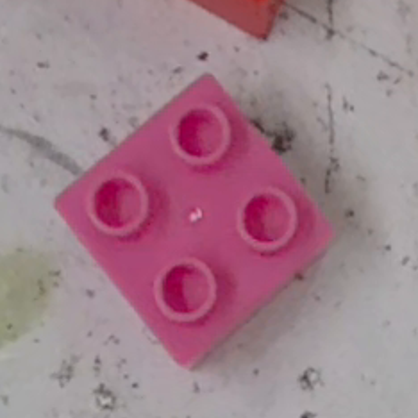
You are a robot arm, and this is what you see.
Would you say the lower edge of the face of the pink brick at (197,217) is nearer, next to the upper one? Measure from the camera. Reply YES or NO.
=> YES
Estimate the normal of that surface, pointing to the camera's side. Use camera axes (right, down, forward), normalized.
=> (-0.06, -0.18, -0.98)
